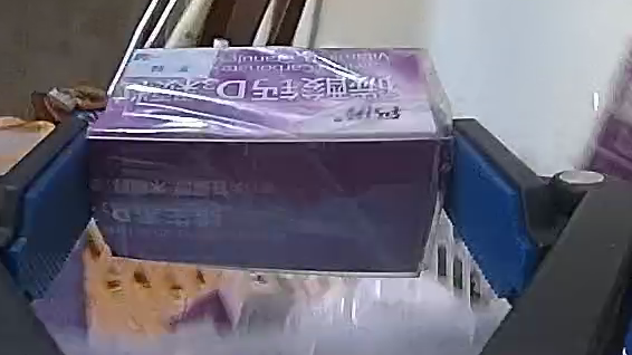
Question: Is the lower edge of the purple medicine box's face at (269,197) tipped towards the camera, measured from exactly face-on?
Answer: nope

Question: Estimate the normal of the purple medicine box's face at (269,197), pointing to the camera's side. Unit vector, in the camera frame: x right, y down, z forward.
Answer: (0.03, 0.53, -0.85)

